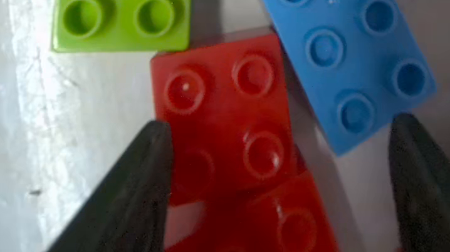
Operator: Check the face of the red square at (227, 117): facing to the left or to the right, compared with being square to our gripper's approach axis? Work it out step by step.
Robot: Normal (right, down, forward): (0.02, 0.26, -0.97)
Fingers: (0.10, -0.79, 0.60)
Result: To the right
